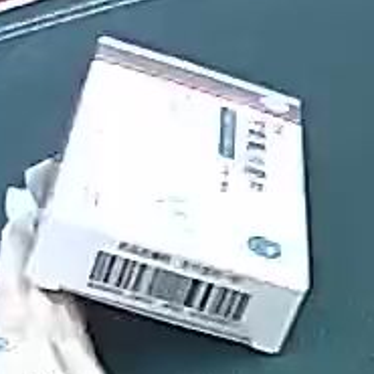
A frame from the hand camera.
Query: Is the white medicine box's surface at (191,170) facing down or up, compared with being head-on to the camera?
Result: up
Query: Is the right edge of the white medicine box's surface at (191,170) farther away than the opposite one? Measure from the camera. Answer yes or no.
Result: yes
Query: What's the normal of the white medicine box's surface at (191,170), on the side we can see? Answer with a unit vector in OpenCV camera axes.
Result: [0.33, -0.81, -0.49]
